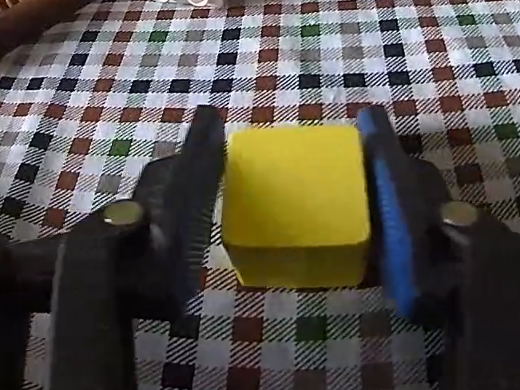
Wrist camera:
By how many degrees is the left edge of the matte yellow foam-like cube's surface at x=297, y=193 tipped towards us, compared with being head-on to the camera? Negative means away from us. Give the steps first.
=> Normal (right, down, forward): [-0.12, -0.45, -0.89]
Result: -4
